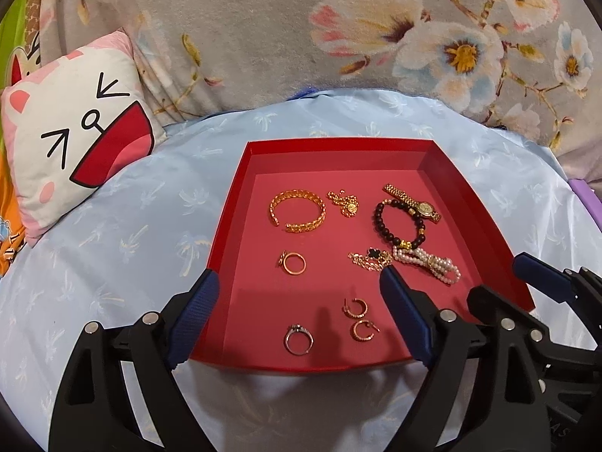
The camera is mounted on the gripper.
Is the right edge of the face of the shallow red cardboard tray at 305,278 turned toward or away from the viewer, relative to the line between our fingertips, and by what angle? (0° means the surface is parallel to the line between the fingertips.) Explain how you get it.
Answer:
Normal (right, down, forward): (-0.04, -0.66, -0.75)
Line between the fingertips: (1.00, 0.00, 0.03)
Result: toward the viewer by 4°
